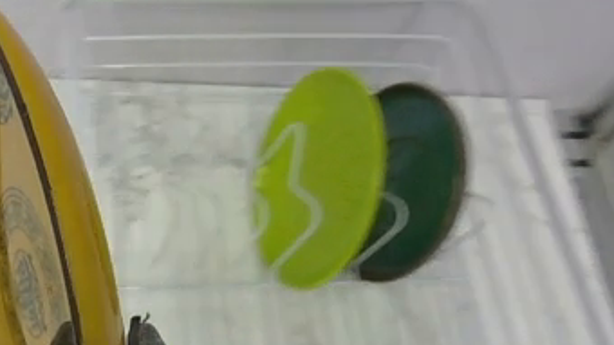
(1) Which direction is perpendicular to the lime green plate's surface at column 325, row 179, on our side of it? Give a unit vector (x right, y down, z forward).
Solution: [-0.83, -0.17, -0.54]
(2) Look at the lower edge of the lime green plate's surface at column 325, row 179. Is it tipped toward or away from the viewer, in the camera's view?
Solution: Toward
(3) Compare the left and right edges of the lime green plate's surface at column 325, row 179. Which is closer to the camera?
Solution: Right
